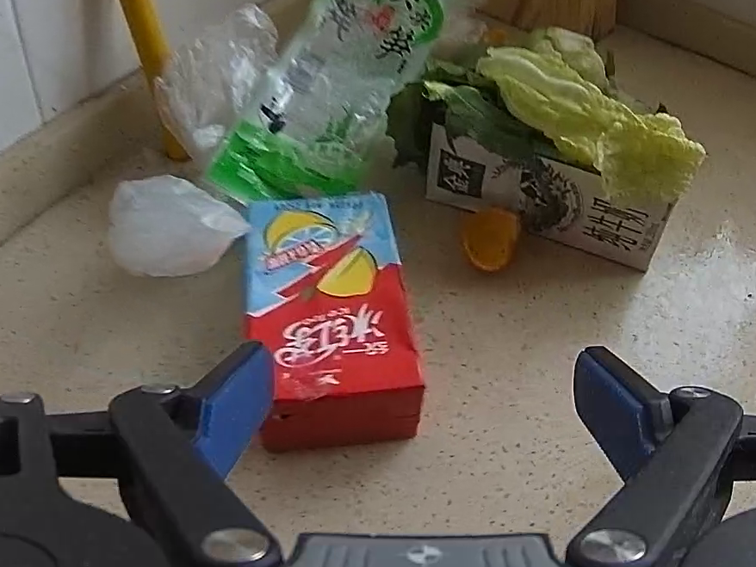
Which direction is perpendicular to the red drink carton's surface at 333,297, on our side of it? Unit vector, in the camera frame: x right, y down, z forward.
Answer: x=0.07, y=-0.65, z=-0.76
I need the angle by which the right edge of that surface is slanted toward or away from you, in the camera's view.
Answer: 1° away from me
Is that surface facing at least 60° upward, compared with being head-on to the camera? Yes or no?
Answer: no
